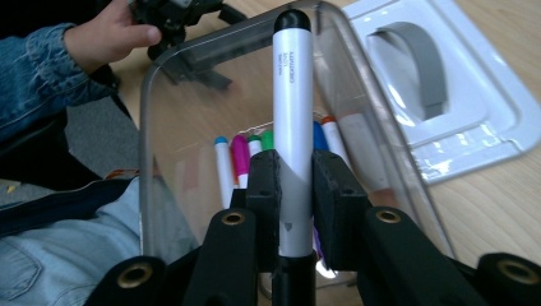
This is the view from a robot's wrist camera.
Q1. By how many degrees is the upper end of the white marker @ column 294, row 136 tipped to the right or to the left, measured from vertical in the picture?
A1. 0 deg.

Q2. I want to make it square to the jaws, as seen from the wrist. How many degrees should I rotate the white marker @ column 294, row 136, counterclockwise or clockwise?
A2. 0 deg.

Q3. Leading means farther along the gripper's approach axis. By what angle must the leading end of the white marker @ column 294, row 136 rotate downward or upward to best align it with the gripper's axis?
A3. Turn it 69 deg down.

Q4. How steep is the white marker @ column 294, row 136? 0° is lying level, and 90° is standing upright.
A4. 18 deg.

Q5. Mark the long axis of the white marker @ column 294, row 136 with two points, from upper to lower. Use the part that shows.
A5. column 293, row 10 and column 295, row 257

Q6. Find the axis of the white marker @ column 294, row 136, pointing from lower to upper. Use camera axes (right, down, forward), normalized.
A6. (0.00, -1.00, 0.05)

